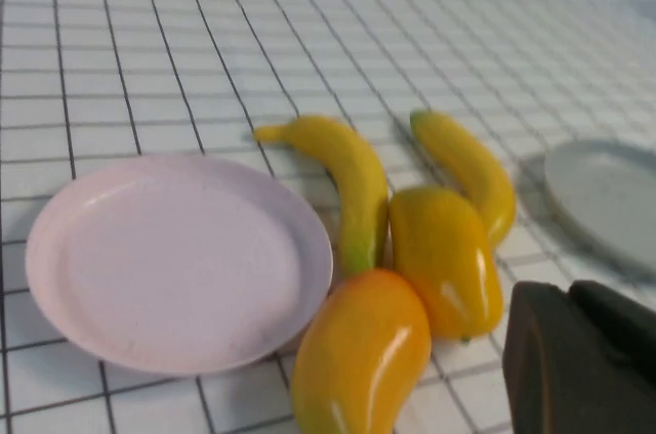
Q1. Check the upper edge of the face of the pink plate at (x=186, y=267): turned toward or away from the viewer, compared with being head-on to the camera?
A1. away

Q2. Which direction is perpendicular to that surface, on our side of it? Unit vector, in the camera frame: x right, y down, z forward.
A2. (0.19, -0.70, -0.69)

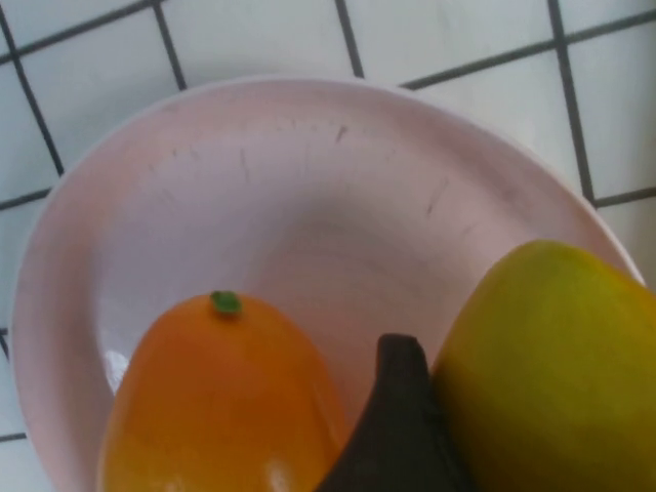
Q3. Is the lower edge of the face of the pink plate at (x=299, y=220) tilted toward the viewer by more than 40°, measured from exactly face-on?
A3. no

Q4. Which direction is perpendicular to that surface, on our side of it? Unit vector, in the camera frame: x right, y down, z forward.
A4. (-0.23, 0.31, -0.92)

